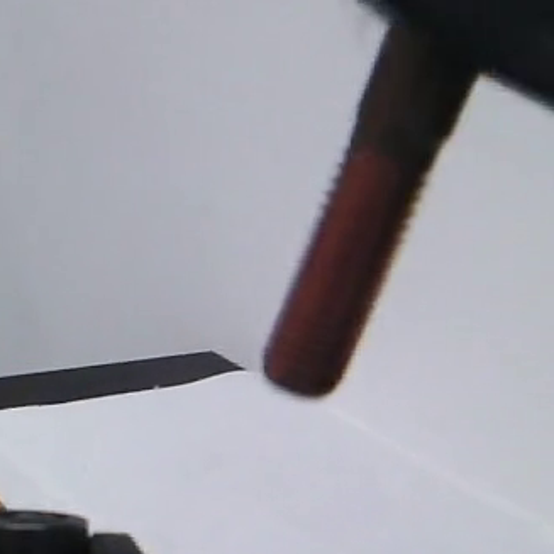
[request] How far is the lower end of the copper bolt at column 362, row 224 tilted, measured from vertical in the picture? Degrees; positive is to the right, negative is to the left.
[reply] -22
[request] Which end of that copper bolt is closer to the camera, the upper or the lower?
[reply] The upper end.
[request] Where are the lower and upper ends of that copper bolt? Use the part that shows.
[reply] column 294, row 393 and column 440, row 33
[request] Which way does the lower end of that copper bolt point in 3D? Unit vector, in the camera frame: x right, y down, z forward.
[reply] (-0.30, 0.90, 0.31)
